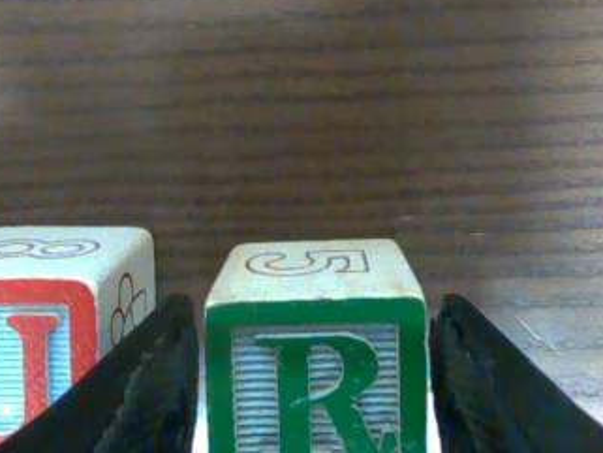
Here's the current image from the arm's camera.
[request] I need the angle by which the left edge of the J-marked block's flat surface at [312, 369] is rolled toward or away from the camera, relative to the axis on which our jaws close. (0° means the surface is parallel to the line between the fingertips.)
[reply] 3 degrees toward the camera
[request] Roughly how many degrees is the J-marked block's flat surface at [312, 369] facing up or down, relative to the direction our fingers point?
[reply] 27 degrees up
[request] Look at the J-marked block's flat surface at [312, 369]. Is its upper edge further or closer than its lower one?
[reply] closer
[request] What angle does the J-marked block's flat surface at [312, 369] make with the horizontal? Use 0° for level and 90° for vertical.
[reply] 5 degrees
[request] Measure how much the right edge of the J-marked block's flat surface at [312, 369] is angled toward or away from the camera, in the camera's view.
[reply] 4 degrees away from the camera
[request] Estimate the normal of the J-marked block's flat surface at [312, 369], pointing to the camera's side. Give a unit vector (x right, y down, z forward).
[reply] [0.04, 0.16, -0.99]
